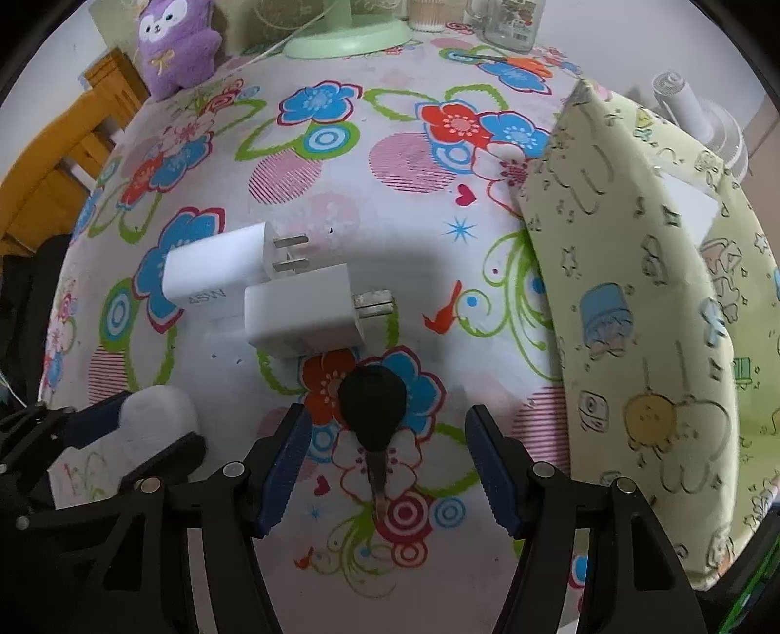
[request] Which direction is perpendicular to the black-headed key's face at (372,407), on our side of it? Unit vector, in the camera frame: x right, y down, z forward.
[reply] (-0.04, -0.29, -0.96)
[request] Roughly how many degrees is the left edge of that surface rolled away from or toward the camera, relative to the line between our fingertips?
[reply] Away from the camera by 3 degrees.
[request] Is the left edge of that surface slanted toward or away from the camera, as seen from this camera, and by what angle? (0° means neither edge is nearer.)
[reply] Away from the camera by 6 degrees.
